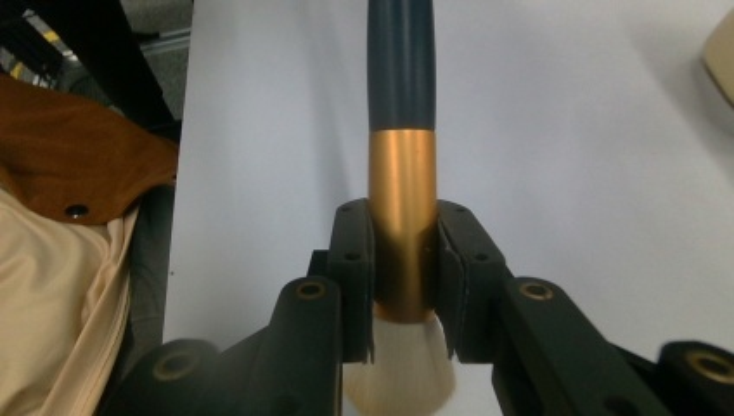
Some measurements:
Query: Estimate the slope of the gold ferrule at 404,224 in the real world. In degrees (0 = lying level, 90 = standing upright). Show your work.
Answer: Ends: upper 402,130; lower 407,321
Axis, lower to upper (right, down, forward): [-0.04, -0.99, -0.14]
Up: [-0.09, -0.41, -0.91]
Result: 32 degrees.
